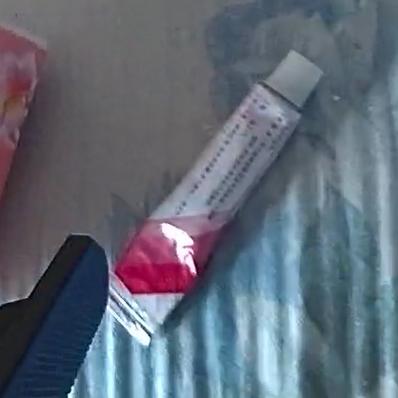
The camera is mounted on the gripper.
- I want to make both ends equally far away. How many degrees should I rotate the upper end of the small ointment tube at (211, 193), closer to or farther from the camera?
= Turn it 10° farther from the camera
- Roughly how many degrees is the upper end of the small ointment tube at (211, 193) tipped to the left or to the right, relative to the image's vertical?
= 36° right
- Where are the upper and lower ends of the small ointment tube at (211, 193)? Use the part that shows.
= (307, 59) and (114, 325)
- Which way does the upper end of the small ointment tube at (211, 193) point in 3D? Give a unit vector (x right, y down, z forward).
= [0.58, -0.80, -0.18]
